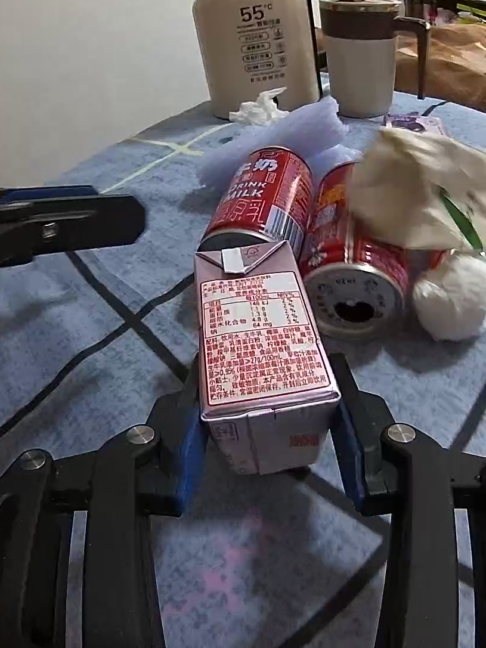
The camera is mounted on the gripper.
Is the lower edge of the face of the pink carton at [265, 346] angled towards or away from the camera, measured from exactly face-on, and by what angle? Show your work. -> Normal (right, down, forward): x=-0.08, y=-0.61, z=-0.79
Result: 34 deg towards
